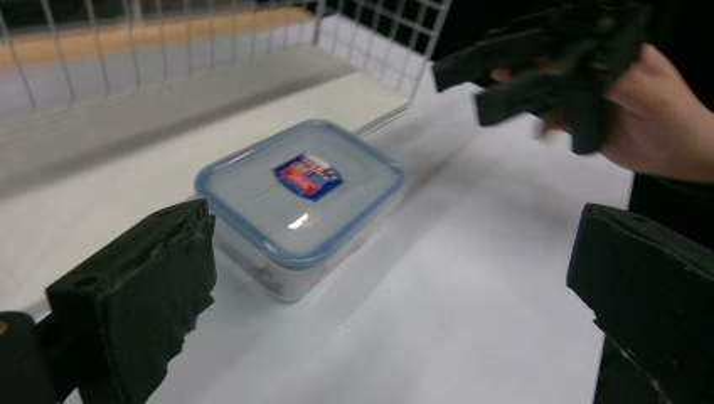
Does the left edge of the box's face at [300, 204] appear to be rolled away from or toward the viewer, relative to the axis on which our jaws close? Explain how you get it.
Normal (right, down, forward): x=0.24, y=-0.70, z=-0.68
Line between the fingertips: x=1.00, y=0.00, z=0.00
Result: Toward
